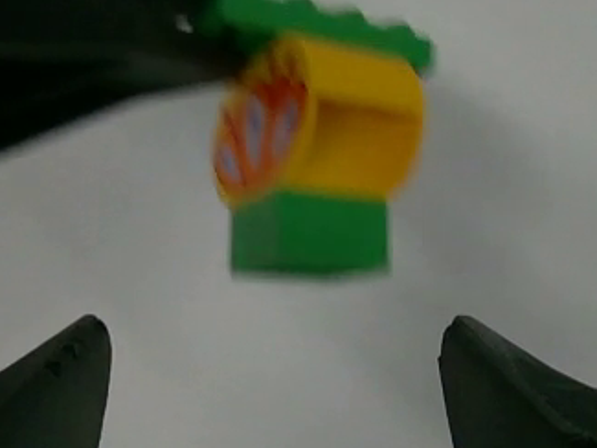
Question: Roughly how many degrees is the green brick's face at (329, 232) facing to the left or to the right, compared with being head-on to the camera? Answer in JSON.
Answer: {"direction": "right", "degrees": 26}

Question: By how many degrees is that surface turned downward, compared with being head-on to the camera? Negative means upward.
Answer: -10

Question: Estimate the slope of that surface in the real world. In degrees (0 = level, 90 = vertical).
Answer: 53°

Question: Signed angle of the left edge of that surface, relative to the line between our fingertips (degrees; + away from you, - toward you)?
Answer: -22

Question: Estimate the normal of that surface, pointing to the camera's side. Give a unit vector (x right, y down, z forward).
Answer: [0.39, -0.16, -0.91]

